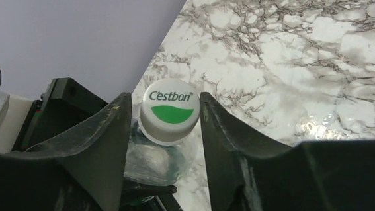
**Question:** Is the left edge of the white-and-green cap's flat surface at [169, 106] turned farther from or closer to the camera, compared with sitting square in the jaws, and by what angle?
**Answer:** closer by 12°

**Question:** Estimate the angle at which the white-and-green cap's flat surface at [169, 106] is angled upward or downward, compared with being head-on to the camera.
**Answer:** up by 19°

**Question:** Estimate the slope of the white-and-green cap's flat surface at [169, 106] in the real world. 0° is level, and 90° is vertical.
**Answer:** 60°

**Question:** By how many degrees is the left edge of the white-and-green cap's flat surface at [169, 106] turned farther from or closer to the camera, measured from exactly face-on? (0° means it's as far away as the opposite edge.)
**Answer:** closer by 11°

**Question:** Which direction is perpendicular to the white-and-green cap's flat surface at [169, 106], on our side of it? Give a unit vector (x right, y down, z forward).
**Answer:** x=0.24, y=-0.33, z=-0.91

